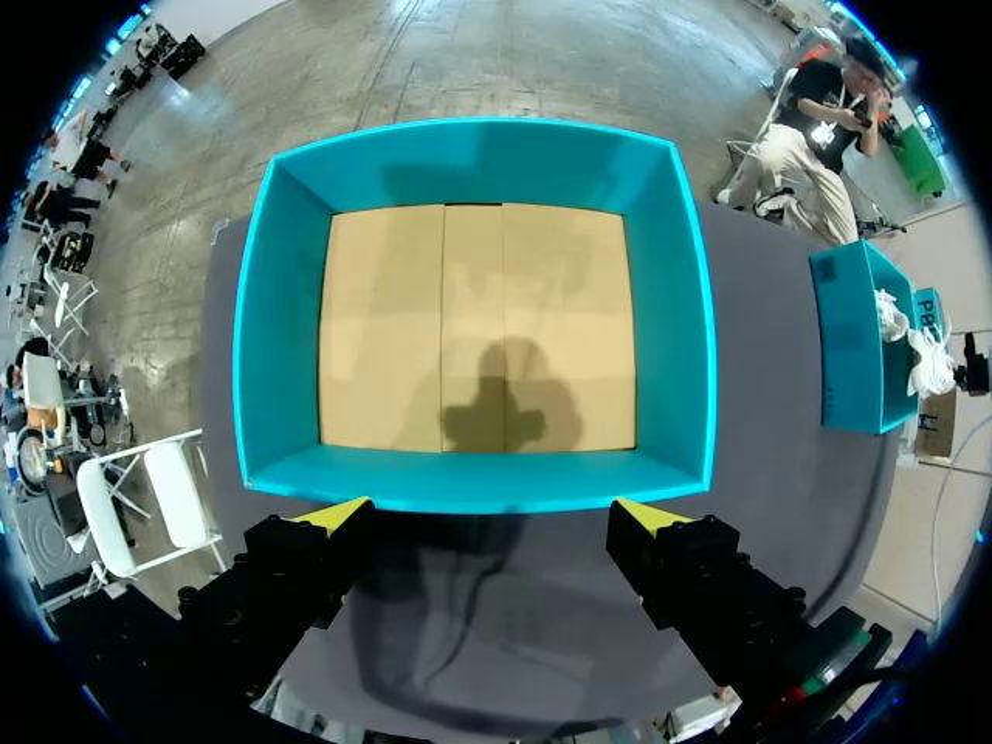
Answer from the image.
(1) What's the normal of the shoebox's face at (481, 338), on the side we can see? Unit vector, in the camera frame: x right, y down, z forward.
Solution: (0.02, -0.01, -1.00)
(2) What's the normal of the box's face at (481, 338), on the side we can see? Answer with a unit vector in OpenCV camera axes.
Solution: (0.02, -0.01, -1.00)
